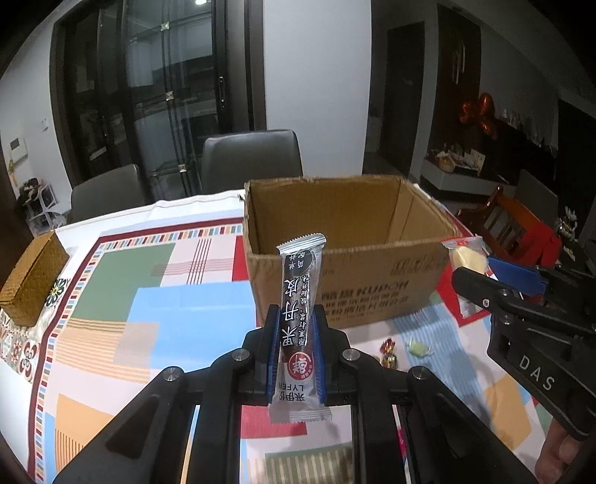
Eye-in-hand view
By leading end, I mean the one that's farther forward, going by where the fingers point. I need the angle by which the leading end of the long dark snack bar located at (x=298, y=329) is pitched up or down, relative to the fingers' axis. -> 42° up
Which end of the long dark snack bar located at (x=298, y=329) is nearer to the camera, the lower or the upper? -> lower
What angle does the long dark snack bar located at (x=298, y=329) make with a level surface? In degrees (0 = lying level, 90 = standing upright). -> 15°
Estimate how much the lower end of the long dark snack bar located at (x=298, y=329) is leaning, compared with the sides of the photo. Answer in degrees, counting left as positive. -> 2
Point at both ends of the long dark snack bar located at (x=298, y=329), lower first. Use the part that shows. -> (x=295, y=423) and (x=300, y=232)
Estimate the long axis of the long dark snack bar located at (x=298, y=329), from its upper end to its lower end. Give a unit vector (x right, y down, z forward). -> (-0.02, 0.81, -0.58)
